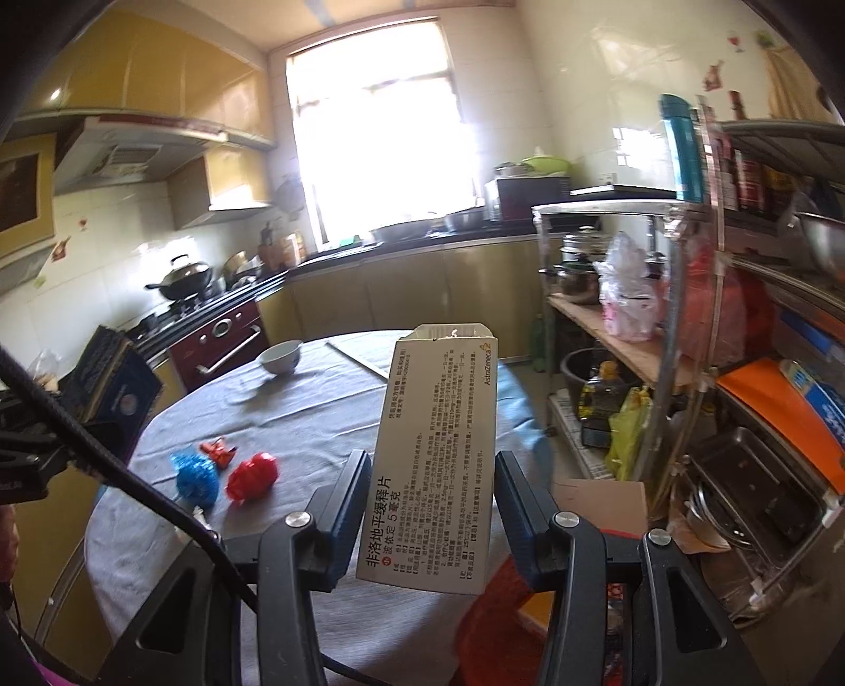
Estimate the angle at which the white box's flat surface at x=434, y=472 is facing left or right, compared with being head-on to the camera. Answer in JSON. {"direction": "left", "degrees": 8}
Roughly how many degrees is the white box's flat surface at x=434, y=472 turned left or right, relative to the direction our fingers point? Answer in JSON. {"direction": "left", "degrees": 12}
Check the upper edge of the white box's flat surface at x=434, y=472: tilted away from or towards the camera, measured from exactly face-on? away
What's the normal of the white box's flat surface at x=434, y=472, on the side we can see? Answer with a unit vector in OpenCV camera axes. [-0.16, -0.57, -0.81]
